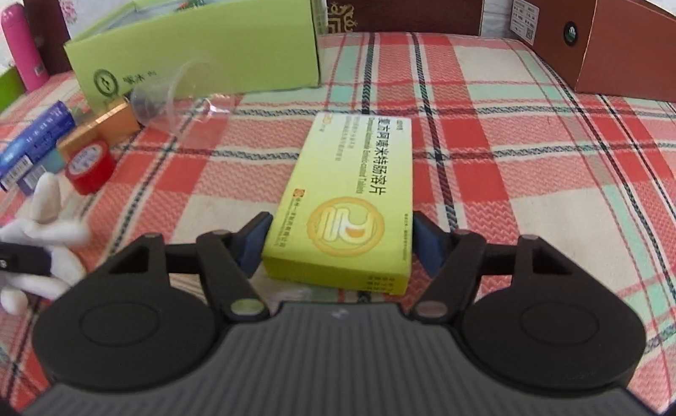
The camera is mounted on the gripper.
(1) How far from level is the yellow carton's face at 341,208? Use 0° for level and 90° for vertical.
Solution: 1°.
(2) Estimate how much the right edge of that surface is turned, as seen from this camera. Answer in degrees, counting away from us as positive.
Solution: -3
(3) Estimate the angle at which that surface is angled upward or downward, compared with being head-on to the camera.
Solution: Up by 36°.
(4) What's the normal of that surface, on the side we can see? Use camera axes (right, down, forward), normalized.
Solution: [-0.05, -0.59, -0.80]
